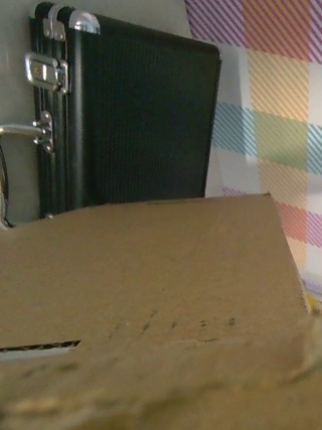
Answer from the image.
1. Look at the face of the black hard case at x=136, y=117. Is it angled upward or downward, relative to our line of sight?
down
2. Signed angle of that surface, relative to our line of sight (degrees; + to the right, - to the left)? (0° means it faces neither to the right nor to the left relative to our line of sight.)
46
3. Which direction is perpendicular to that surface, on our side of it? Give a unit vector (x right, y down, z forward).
x=0.75, y=0.31, z=-0.59
